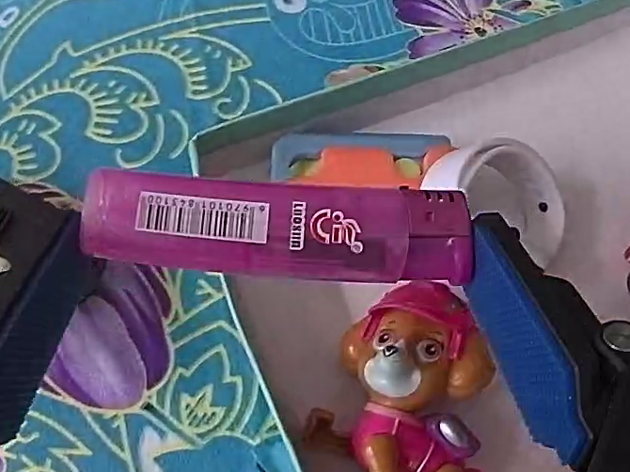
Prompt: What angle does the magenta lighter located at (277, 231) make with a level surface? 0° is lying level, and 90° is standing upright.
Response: 4 degrees.

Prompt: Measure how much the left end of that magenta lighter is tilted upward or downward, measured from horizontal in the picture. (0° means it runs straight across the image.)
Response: Up by 5 degrees.

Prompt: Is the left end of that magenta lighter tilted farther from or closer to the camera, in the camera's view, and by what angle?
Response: Closer by 5 degrees.

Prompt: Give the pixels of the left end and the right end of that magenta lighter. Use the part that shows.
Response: (82, 207) and (473, 241)

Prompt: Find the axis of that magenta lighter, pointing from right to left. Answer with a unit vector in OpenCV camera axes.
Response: x=-0.99, y=-0.08, z=-0.14

